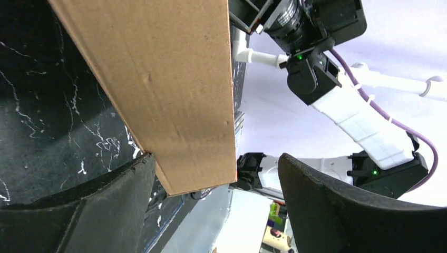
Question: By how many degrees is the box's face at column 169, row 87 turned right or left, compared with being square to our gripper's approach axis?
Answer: right by 9 deg

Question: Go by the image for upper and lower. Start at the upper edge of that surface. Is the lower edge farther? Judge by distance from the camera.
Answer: yep

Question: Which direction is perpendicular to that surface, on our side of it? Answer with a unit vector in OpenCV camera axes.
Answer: x=0.18, y=0.69, z=-0.70

